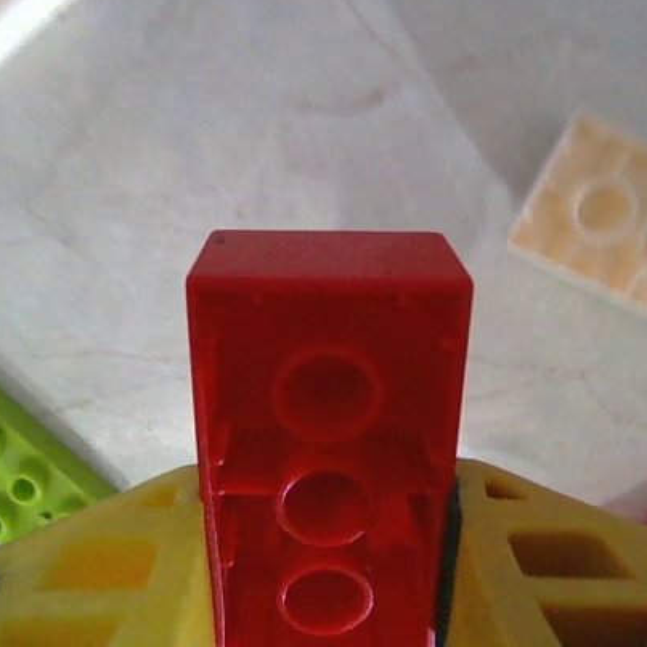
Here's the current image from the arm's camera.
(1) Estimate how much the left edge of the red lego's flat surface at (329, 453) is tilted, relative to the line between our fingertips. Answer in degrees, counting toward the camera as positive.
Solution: -1
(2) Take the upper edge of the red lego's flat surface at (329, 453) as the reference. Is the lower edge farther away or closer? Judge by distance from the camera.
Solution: farther away
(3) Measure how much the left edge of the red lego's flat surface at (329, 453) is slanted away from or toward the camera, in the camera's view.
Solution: 1 degree away
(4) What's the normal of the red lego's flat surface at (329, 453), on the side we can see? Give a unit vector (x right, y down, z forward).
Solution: [-0.02, 0.36, -0.93]
